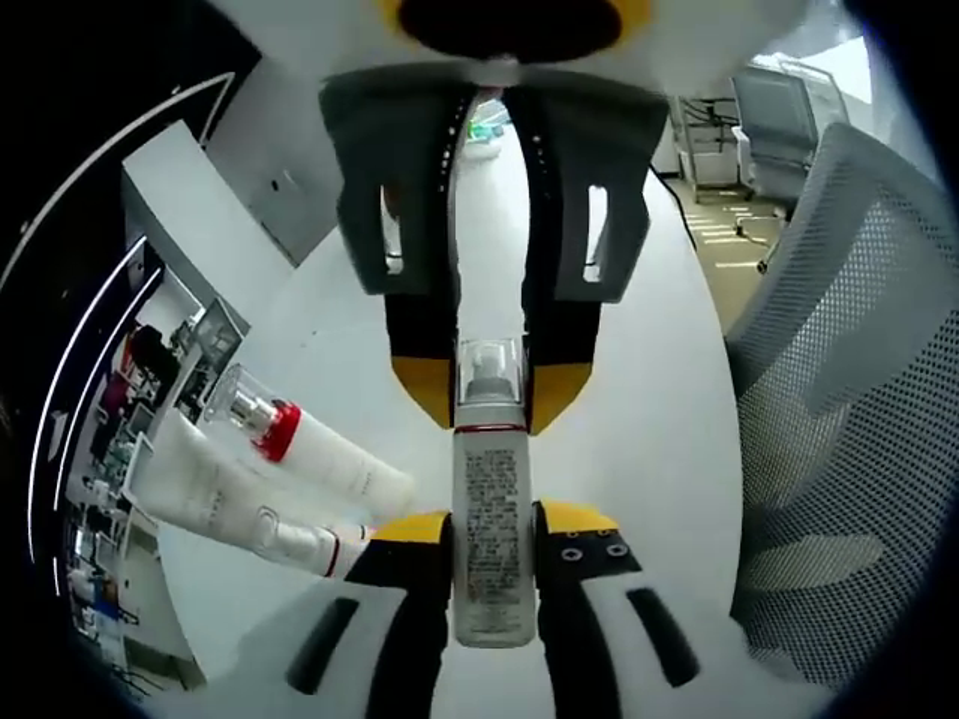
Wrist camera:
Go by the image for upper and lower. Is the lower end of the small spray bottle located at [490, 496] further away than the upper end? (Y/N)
N
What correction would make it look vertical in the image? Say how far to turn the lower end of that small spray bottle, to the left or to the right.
Turn it 1° left
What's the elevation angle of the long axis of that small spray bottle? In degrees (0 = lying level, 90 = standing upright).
5°
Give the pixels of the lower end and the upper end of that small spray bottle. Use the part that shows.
[493, 647] and [487, 341]
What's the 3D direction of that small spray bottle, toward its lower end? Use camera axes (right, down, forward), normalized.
[0.00, 0.82, -0.58]
